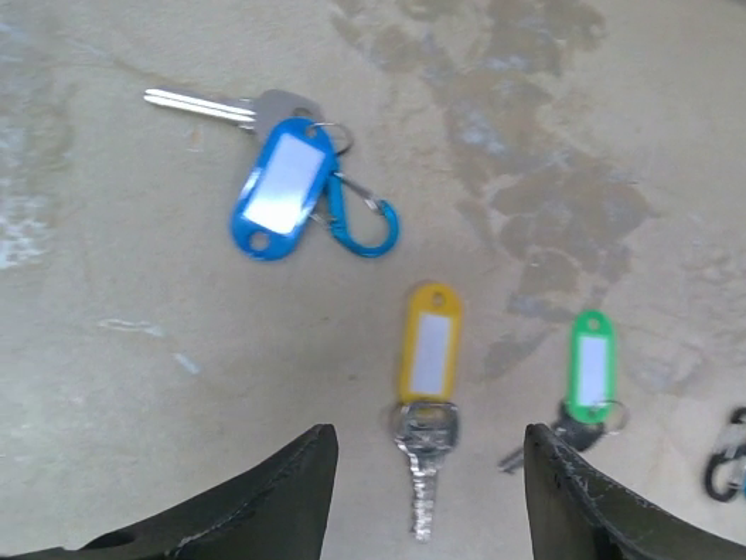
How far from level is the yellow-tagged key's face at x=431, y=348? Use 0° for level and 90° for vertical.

2 deg

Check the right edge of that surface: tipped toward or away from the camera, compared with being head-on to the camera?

away

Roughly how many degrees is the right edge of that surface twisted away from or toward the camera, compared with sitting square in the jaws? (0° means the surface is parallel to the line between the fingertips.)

away by 26 deg

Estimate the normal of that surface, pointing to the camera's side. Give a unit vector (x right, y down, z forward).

x=0.31, y=-0.12, z=-0.94

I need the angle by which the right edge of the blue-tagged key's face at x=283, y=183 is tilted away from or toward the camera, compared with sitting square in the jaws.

away by 14 deg

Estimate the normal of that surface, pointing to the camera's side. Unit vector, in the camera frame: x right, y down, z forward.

x=0.10, y=0.02, z=-0.99

